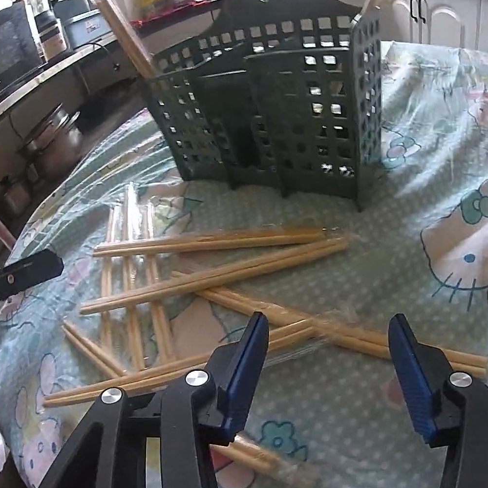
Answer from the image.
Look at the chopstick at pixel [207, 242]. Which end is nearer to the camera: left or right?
Right
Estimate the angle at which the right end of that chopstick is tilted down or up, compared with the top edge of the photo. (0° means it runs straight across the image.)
4 degrees up
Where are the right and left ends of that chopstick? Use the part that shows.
[325, 233] and [92, 251]
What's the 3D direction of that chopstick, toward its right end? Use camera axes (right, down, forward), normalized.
x=0.94, y=-0.06, z=-0.34
